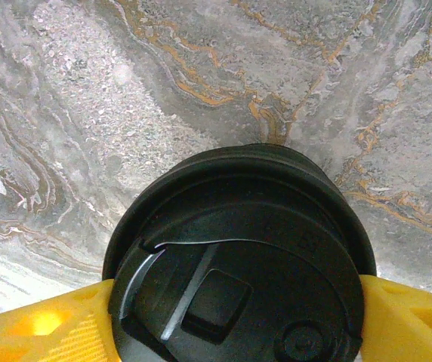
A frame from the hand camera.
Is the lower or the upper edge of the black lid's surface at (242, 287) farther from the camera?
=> Lower
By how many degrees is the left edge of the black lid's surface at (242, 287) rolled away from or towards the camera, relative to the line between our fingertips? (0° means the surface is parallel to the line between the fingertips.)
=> 0 degrees
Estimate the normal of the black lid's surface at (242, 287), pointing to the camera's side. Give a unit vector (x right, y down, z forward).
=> [-0.08, 0.21, -0.97]
